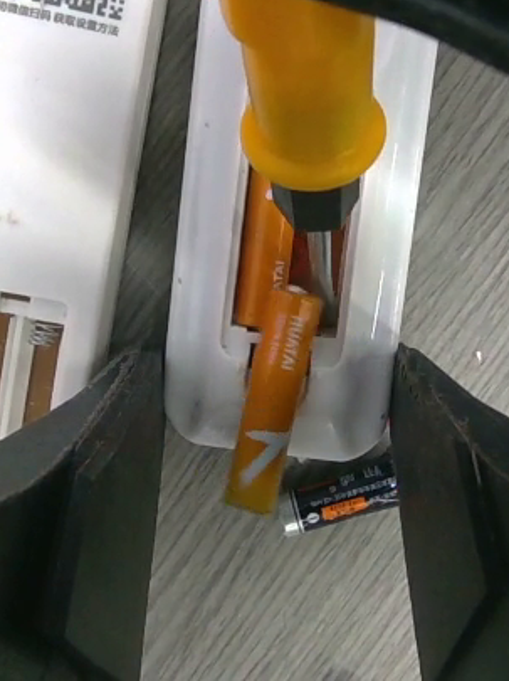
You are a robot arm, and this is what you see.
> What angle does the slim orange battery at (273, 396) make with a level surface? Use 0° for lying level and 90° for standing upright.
2°
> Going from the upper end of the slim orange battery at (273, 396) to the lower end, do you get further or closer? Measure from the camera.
Further
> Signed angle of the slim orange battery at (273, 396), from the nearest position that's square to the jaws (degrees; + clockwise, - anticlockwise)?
16
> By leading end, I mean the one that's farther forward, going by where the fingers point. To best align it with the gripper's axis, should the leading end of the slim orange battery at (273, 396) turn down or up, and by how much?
Turn it 48° down
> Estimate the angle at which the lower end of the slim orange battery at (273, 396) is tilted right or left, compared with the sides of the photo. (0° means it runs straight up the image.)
12° left
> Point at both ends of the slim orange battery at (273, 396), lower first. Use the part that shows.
(249, 511) and (296, 286)
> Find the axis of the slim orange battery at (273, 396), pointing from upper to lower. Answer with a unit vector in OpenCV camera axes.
[-0.19, 0.95, 0.23]
